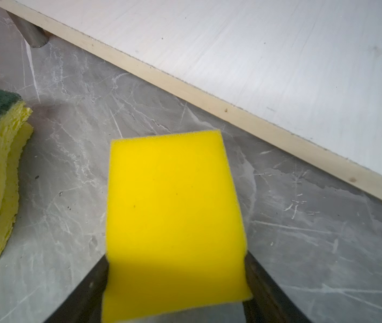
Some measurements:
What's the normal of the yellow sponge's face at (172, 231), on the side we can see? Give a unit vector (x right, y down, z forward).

(0.07, -0.44, -0.89)

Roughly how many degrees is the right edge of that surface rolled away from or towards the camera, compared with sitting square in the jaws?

1 degree away

